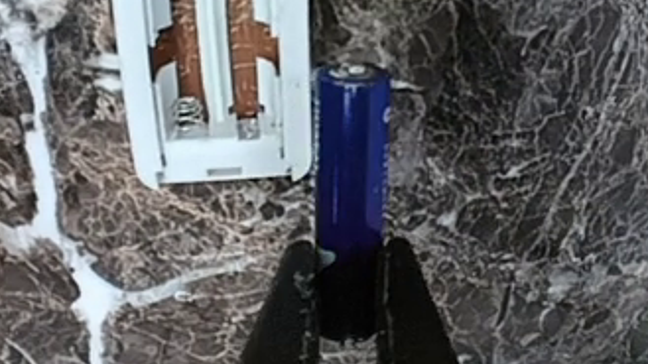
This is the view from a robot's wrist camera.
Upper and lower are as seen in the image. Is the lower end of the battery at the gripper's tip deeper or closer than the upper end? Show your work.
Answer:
Ends: lower [348, 339]; upper [353, 65]
Axis, upper to lower (right, down, forward): x=-0.01, y=0.92, z=0.39
Result: Deeper.
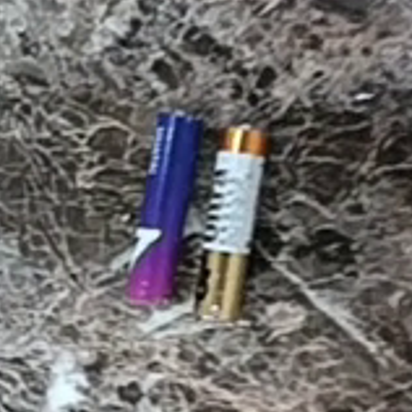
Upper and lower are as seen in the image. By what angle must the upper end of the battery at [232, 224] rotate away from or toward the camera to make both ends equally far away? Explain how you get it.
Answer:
Ends: upper [243, 127]; lower [219, 321]
Axis, lower to upper (right, down, forward): x=0.12, y=-0.99, z=-0.01
Result: Turn it away from the camera by 1 degree.
